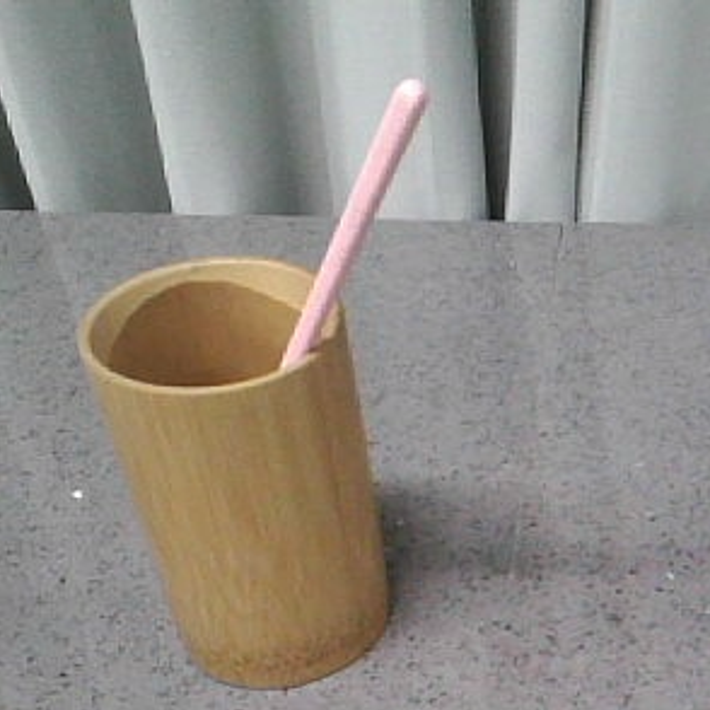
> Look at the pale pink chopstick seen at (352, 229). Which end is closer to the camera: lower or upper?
Upper.
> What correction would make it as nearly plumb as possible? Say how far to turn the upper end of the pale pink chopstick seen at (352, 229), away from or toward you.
Turn it 17 deg away from me.
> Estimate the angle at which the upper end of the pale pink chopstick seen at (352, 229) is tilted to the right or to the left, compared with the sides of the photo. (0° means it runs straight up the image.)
24 deg right.
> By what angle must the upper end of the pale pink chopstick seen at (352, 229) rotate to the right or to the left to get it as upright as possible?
Turn it 26 deg left.
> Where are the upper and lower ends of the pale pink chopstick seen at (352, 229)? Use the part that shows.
(417, 80) and (289, 371)
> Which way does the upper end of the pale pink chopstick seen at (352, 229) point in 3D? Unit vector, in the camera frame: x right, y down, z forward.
x=0.33, y=-0.65, z=-0.68
